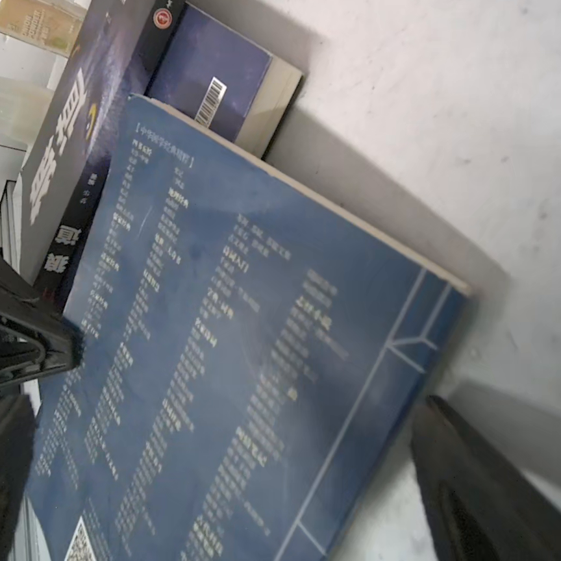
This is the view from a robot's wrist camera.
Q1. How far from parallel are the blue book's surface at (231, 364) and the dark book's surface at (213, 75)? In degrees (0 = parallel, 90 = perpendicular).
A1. 2 degrees.

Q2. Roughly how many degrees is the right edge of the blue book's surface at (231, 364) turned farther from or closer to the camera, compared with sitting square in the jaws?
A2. Closer to the camera by 46 degrees.

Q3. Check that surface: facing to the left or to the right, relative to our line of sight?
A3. To the left.

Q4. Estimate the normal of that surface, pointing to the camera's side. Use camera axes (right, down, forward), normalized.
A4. [-0.63, 0.01, -0.78]

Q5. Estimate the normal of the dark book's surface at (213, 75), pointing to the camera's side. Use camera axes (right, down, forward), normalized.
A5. [-0.66, 0.03, -0.75]

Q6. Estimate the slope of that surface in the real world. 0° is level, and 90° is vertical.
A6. 8 degrees.

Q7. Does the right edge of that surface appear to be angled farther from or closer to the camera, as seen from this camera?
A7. Closer to the camera.

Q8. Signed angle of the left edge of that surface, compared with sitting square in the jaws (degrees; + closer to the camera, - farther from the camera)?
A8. -48

